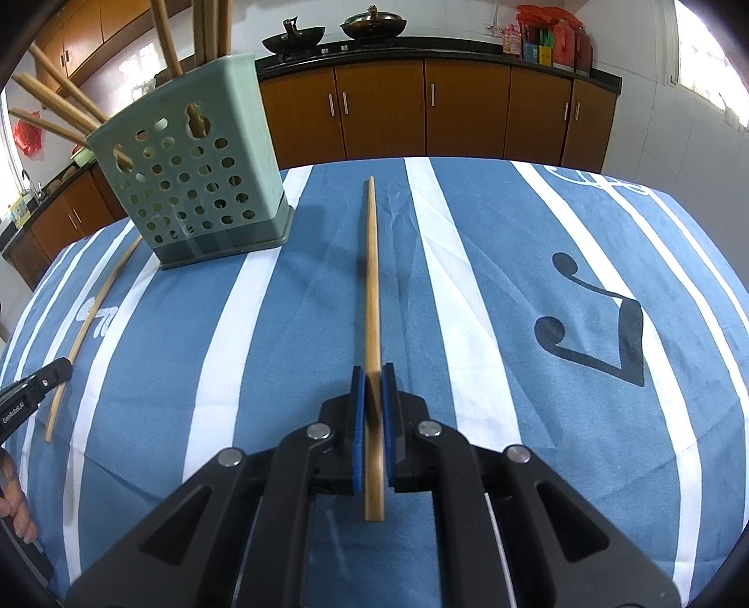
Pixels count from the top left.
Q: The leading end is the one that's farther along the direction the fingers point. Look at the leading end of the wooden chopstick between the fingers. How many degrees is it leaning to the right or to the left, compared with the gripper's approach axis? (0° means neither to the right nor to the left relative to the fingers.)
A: to the left by 1 deg
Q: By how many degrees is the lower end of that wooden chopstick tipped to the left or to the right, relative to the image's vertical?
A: 0 deg
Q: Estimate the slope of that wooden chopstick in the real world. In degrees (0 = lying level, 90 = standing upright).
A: 1 deg
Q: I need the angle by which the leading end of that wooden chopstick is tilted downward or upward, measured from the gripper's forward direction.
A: upward by 35 deg
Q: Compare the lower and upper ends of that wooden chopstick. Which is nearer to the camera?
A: the lower end
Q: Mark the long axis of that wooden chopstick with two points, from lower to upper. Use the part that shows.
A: 374,521 and 371,177
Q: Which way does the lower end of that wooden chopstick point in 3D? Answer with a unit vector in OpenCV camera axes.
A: (0.01, 0.76, -0.65)
